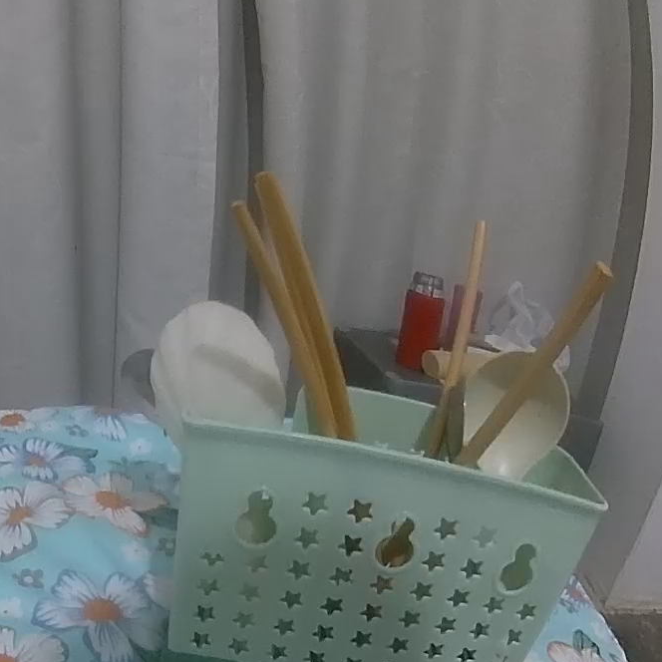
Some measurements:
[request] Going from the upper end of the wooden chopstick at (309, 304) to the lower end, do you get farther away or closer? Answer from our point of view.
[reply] Farther away
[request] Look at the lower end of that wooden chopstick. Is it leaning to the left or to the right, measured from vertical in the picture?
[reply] Right
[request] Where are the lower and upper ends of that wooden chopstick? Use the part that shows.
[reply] (349, 439) and (259, 173)
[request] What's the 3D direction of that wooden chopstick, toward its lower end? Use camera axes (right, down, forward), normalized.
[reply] x=0.25, y=0.92, z=0.30
